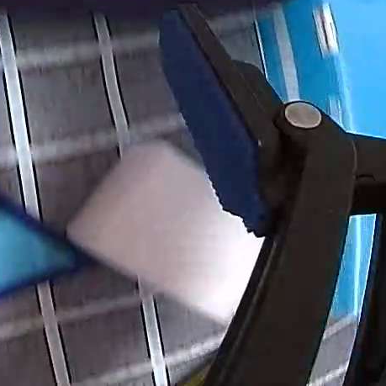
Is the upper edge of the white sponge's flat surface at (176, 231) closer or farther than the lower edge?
closer

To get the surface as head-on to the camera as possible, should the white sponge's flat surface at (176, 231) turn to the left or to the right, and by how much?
turn it 32 degrees to the left

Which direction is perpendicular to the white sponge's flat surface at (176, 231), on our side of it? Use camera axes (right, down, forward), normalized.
[0.55, 0.10, -0.83]

